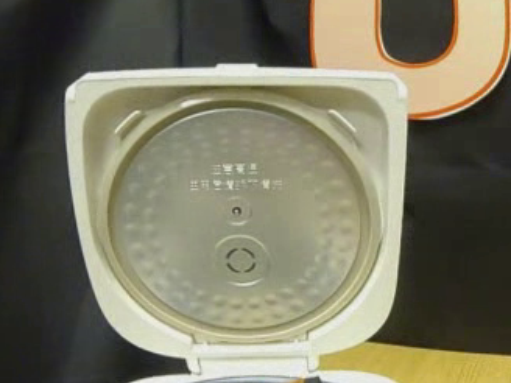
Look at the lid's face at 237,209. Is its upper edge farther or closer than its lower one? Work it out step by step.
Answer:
Normal (right, down, forward): x=-0.02, y=0.29, z=-0.96
Result: closer
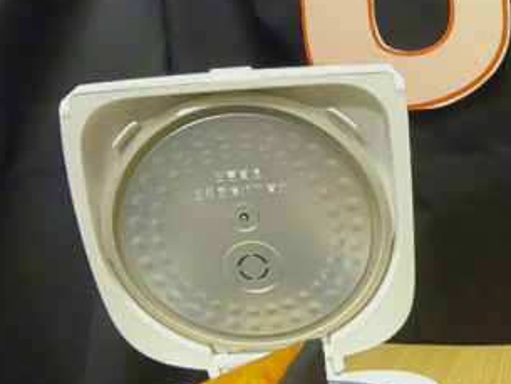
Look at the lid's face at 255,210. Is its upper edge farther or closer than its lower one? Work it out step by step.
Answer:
Normal (right, down, forward): x=-0.01, y=0.30, z=-0.95
Result: closer
